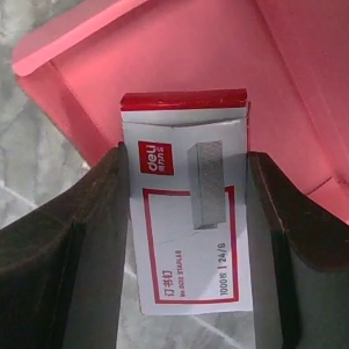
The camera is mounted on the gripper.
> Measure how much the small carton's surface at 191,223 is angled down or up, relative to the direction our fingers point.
30° up.
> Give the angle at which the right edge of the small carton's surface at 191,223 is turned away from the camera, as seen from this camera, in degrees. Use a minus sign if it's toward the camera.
-1
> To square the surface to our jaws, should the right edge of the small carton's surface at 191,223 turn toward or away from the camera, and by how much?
Turn it 1° toward the camera.
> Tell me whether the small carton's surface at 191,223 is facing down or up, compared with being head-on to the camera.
Down.
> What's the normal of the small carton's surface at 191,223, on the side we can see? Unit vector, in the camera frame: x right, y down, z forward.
(-0.05, 0.47, -0.88)
